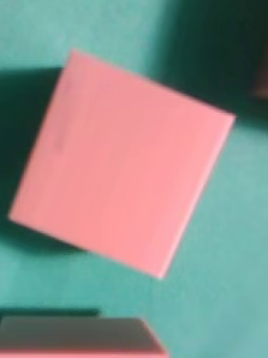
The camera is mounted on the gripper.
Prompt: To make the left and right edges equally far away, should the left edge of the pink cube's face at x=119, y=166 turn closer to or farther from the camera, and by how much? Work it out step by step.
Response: Normal (right, down, forward): [0.07, 0.06, -1.00]
Result: turn it farther from the camera by 3 degrees

